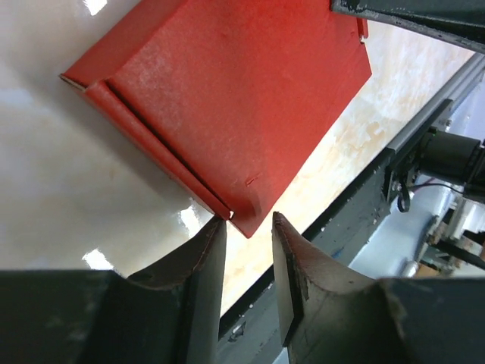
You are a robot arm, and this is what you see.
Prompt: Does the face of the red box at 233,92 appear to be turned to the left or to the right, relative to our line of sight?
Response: Right.

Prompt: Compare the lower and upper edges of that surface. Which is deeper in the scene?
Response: Lower.

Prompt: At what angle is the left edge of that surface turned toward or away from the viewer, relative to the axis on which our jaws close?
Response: 45° toward.

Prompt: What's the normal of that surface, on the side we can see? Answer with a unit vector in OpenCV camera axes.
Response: (0.68, 0.33, -0.65)

